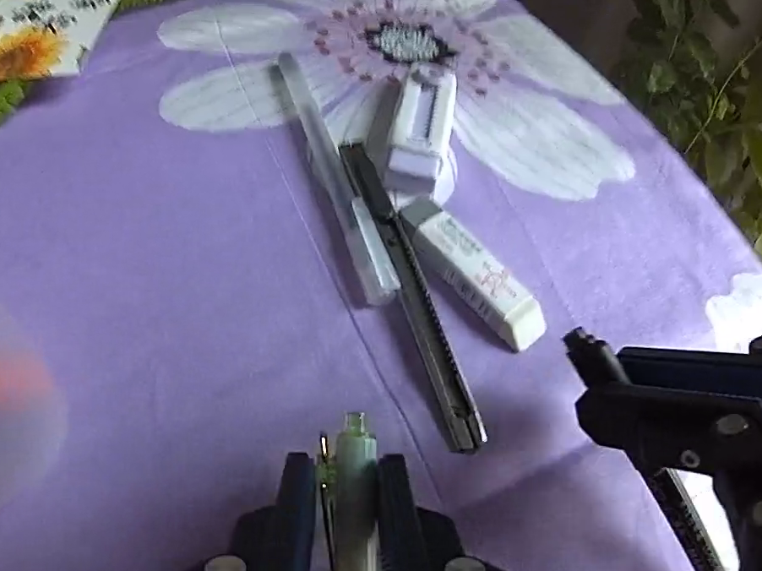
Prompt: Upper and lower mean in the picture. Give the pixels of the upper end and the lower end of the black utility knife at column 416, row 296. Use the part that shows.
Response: column 354, row 141 and column 472, row 453

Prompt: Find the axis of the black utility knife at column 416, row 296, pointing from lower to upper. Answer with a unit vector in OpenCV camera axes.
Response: x=-0.30, y=-0.85, z=0.42

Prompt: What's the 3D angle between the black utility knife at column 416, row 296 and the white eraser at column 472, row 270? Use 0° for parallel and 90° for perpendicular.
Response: 21°

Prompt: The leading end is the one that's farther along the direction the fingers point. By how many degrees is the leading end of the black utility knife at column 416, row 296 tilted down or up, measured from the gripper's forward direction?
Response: up by 53°

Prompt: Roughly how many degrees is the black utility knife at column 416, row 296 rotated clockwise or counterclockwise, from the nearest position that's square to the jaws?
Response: counterclockwise by 20°

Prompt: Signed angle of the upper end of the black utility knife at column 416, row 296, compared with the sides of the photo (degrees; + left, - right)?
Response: 21

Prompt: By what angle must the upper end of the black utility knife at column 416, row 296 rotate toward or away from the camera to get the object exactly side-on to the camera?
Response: turn it toward the camera by 25°

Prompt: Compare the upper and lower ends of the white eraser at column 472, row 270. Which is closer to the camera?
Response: lower

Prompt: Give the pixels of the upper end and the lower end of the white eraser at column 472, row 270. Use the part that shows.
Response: column 405, row 201 and column 536, row 341

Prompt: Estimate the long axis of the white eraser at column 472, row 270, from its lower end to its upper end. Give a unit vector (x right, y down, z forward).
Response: x=-0.62, y=-0.71, z=0.33

